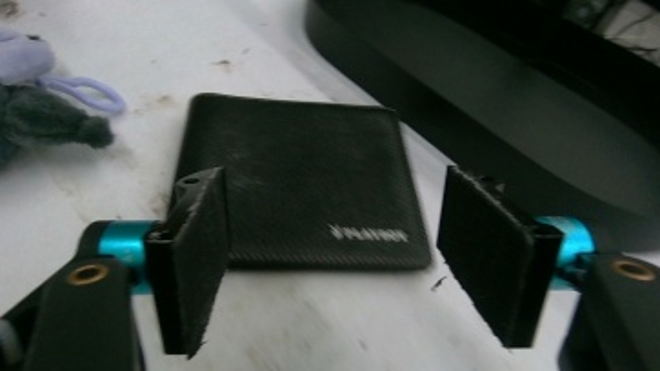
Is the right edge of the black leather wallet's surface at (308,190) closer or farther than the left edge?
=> Farther
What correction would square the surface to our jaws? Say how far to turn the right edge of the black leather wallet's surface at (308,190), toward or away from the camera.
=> Turn it 6 deg toward the camera
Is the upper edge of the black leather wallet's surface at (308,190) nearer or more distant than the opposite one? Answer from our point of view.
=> More distant
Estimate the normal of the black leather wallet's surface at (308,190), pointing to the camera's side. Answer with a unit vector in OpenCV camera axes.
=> x=0.17, y=-0.62, z=-0.77
